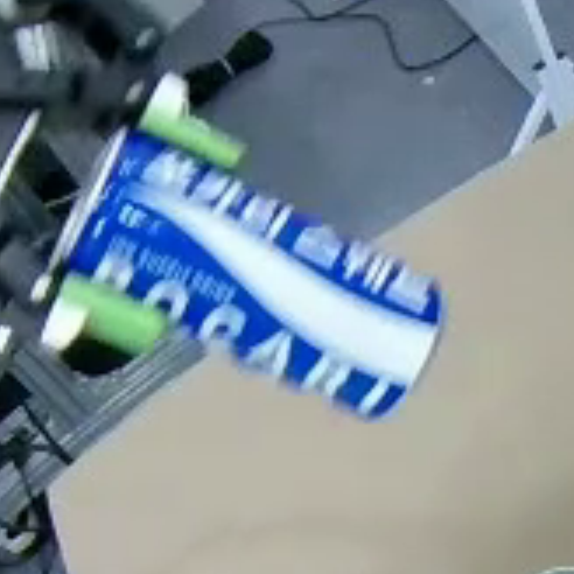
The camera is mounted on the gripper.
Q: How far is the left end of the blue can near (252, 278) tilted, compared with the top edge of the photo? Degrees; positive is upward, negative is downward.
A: 27
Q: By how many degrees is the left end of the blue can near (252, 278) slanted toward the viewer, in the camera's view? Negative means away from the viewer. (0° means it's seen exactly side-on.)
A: 15
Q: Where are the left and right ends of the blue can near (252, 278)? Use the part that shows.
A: (84, 192) and (422, 366)
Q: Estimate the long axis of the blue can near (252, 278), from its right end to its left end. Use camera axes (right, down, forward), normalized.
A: [-0.85, -0.45, -0.29]
